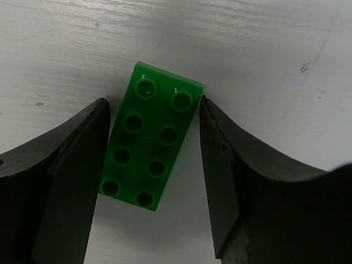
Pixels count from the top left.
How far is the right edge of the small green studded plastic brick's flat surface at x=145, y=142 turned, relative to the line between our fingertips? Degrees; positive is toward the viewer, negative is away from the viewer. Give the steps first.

Normal (right, down, forward): x=0.04, y=0.34, z=-0.94
Line between the fingertips: x=1.00, y=0.01, z=0.03
Result: -1

